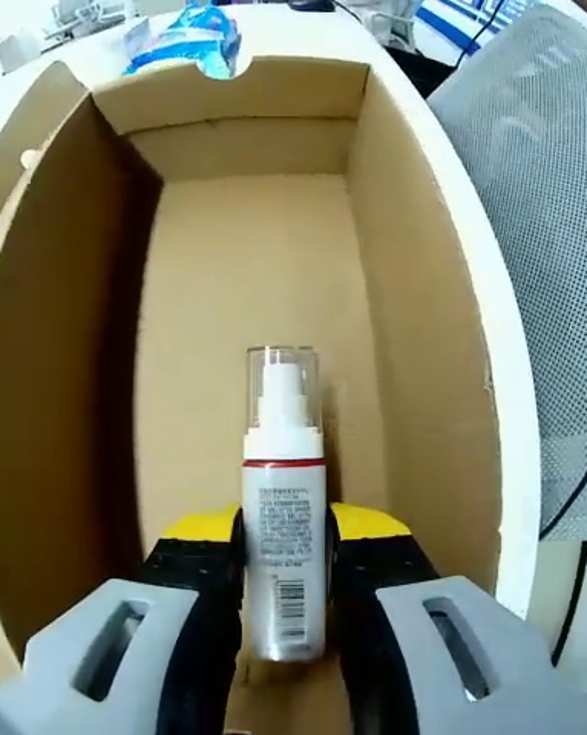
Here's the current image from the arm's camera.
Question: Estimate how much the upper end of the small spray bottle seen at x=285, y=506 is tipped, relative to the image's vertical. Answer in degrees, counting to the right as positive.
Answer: 0

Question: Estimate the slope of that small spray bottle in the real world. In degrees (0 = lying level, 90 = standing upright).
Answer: 8 deg

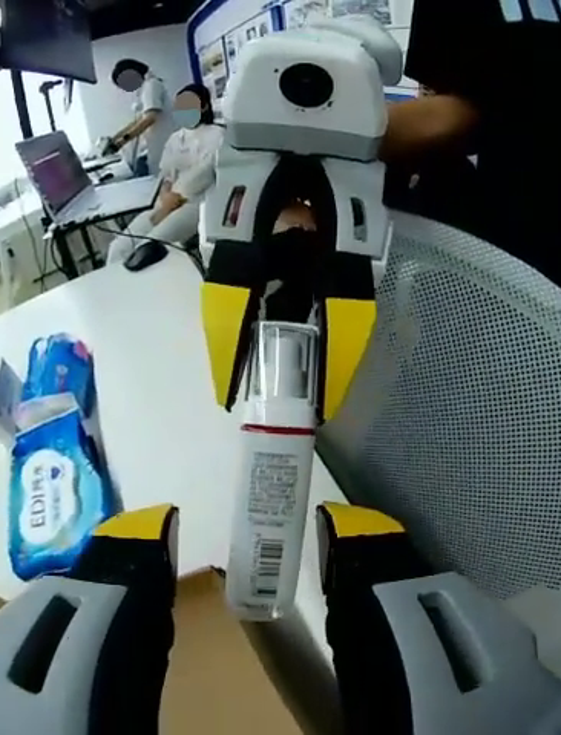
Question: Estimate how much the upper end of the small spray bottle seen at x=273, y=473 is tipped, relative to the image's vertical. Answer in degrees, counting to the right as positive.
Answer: 5

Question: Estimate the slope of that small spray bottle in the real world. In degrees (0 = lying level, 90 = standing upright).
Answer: 31 deg

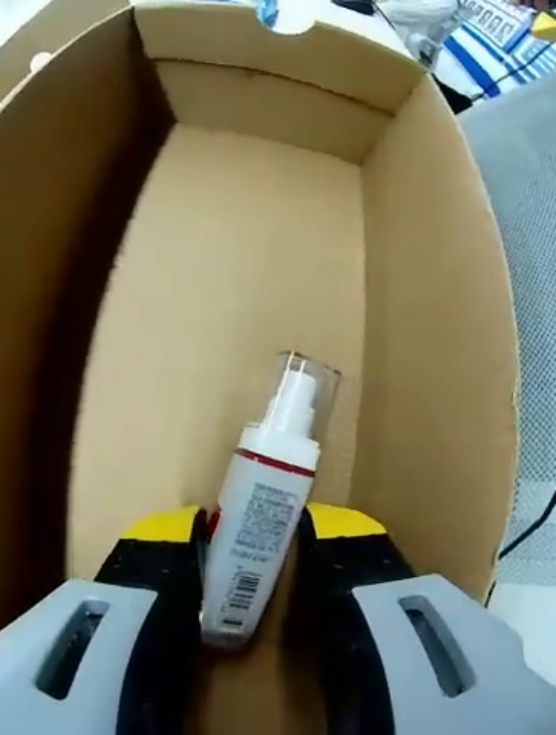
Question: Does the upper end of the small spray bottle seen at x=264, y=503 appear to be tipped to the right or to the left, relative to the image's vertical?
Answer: right

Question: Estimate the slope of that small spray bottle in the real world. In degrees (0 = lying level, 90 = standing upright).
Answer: 6 deg

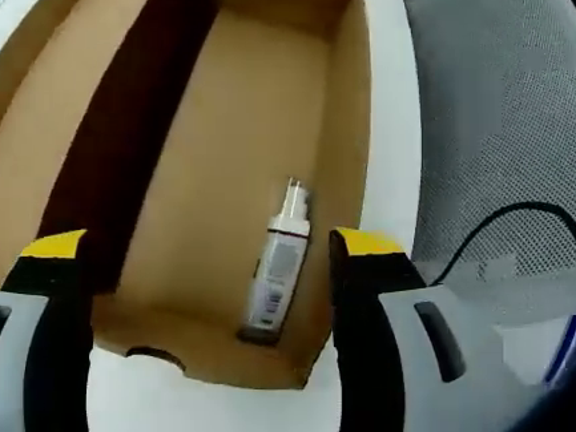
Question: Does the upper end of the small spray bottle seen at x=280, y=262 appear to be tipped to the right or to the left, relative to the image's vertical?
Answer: right

